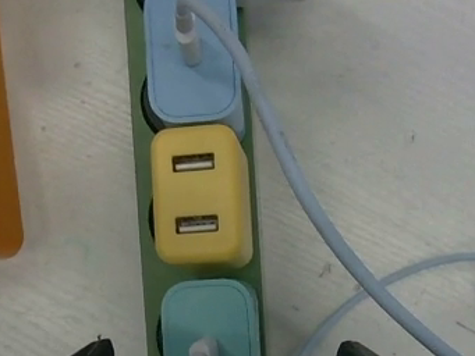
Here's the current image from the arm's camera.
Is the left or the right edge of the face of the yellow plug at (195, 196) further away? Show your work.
Normal (right, down, forward): [-0.08, -0.19, -0.98]
Result: left
